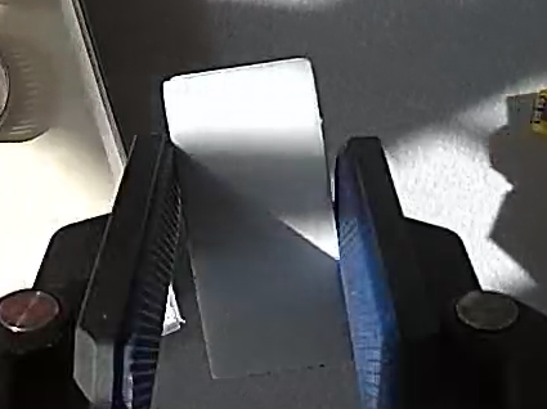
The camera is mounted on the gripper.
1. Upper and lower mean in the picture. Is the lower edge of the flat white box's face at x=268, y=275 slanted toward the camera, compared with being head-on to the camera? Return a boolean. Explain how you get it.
Normal (right, down, forward): [0.06, 0.28, -0.96]
Result: false
